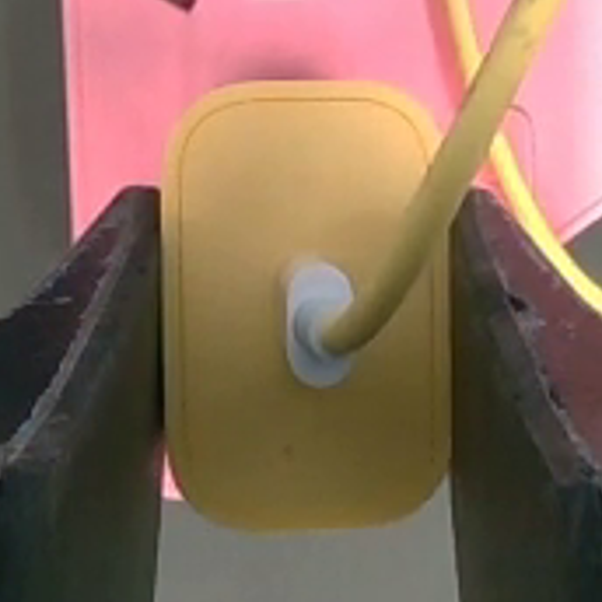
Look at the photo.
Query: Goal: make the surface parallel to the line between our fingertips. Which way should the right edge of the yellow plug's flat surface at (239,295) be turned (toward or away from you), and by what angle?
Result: Turn it toward me by 5°.
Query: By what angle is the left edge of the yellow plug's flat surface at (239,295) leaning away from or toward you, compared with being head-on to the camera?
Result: Toward by 1°.
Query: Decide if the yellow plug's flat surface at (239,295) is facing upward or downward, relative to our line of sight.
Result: Down.
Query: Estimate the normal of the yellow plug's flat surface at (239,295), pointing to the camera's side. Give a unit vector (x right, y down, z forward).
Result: (0.06, 0.18, -0.98)
